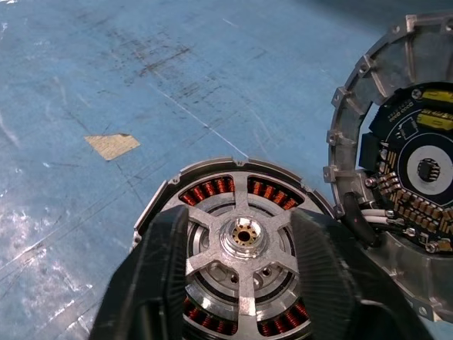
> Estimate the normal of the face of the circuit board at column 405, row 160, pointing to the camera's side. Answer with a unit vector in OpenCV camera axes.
x=-0.86, y=0.12, z=-0.50
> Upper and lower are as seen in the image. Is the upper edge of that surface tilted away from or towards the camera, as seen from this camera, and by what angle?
6 degrees towards
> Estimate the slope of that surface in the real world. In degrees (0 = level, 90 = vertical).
76 degrees
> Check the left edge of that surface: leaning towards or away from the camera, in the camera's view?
away
